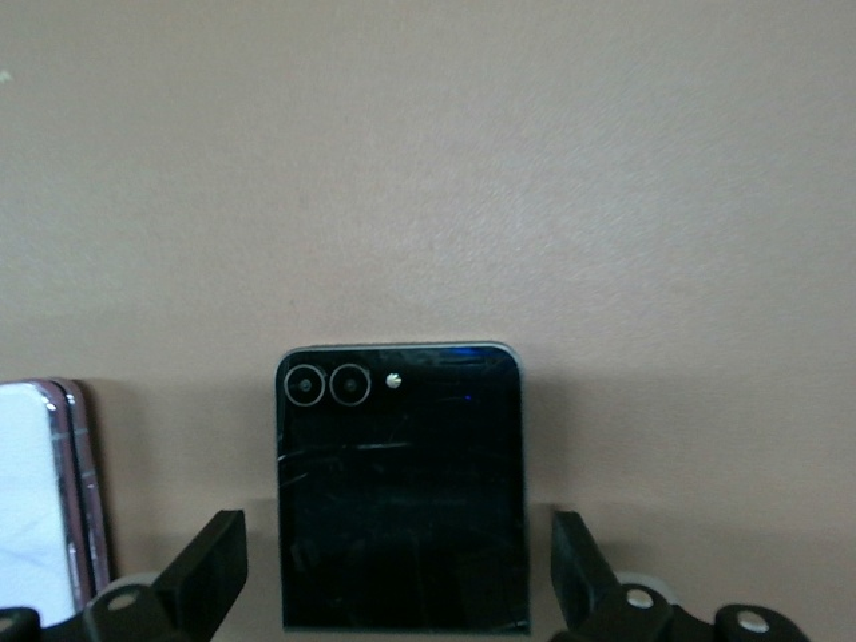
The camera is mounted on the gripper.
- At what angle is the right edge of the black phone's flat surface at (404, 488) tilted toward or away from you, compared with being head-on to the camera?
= 7 degrees toward me.
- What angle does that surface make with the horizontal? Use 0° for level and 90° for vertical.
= 2 degrees.
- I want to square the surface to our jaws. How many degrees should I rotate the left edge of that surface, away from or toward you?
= Turn it 3 degrees toward me.
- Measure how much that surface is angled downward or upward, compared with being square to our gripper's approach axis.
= 3 degrees upward.
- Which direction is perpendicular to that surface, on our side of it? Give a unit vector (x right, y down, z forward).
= [-0.07, 0.02, -1.00]
